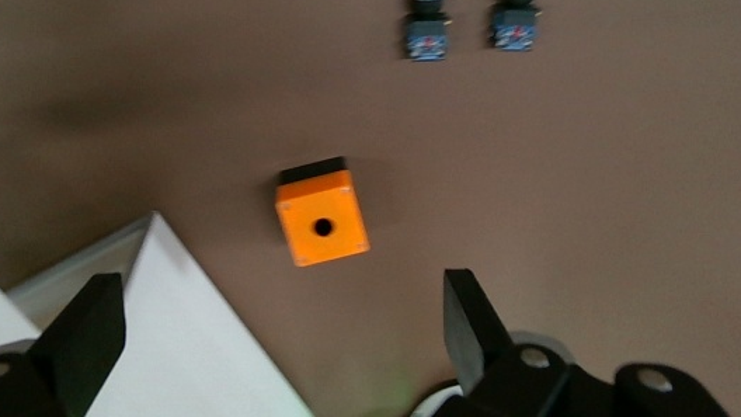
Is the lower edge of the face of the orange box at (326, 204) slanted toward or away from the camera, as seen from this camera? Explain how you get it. Normal (right, down, forward): x=0.12, y=0.53, z=-0.84
Result: away
